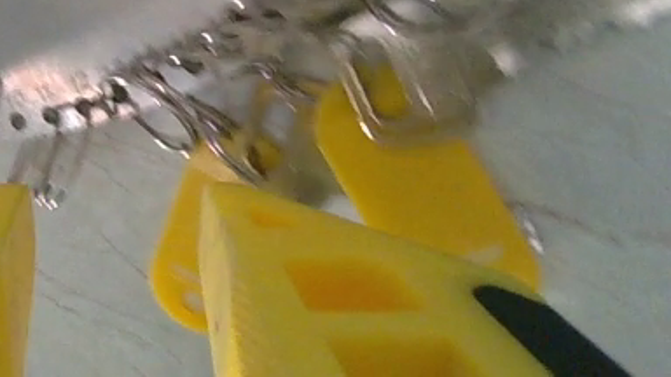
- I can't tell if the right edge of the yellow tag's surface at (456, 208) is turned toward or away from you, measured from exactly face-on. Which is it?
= away
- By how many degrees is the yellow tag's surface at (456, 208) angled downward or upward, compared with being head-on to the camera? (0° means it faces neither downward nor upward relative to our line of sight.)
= 18 degrees up
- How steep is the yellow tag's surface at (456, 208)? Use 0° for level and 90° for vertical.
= 49 degrees
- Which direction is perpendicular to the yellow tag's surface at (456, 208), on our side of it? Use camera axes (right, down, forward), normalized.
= x=0.16, y=-0.30, z=-0.94
